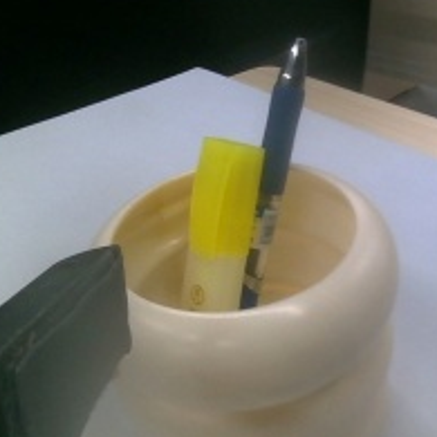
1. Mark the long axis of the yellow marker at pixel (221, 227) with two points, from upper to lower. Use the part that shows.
(235, 142) and (207, 311)
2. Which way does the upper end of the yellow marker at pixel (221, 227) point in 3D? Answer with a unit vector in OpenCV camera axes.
(0.15, -0.96, -0.23)
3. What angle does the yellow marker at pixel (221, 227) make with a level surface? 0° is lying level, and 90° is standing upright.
62 deg.
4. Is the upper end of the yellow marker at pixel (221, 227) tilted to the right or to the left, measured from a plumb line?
Right.
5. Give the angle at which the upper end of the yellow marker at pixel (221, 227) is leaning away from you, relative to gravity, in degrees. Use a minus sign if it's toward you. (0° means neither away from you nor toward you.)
20
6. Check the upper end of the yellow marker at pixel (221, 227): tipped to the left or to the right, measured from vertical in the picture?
Right.
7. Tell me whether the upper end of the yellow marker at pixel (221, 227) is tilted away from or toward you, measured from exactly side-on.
Toward.
